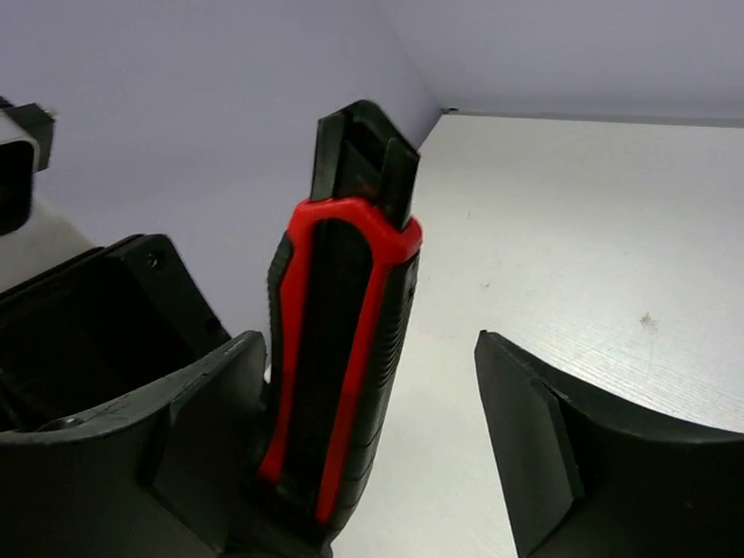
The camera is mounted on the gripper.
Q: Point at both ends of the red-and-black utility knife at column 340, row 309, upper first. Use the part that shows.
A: column 374, row 102 and column 304, row 530
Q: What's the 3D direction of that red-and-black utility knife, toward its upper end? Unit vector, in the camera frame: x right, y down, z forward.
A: x=0.17, y=-0.92, z=-0.35
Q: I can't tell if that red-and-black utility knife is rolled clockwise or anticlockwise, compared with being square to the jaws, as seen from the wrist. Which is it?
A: clockwise
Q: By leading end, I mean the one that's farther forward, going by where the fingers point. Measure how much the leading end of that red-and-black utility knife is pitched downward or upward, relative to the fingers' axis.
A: up by 61 deg
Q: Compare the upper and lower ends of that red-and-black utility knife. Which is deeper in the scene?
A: lower
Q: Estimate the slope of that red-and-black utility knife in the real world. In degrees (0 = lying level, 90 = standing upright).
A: 36 deg
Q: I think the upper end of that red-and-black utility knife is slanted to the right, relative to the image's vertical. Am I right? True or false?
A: true
